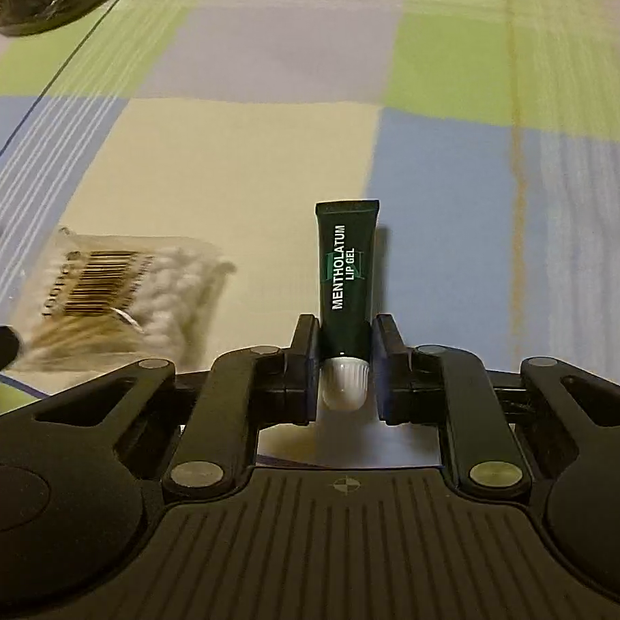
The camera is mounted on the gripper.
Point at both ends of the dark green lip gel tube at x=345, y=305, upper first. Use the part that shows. x=347, y=199 and x=344, y=410
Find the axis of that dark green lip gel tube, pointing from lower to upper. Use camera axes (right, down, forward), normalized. x=0.06, y=-0.84, z=0.54
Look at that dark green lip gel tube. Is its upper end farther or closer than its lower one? Farther.
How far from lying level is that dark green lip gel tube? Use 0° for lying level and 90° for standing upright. 9°.
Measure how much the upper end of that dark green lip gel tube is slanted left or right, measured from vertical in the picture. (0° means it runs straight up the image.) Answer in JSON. {"direction": "right", "degrees": 1}
